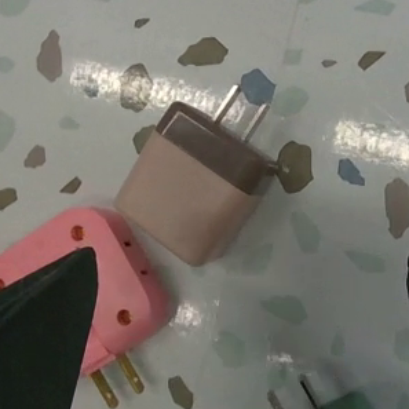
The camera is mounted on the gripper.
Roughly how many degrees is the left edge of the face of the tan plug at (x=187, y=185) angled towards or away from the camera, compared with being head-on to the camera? away by 22 deg
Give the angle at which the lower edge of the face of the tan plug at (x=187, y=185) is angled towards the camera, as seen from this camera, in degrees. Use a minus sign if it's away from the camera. 0
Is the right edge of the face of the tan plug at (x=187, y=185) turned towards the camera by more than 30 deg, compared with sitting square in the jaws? nope
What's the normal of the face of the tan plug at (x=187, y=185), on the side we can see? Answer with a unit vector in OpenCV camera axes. [-0.35, 0.03, -0.94]
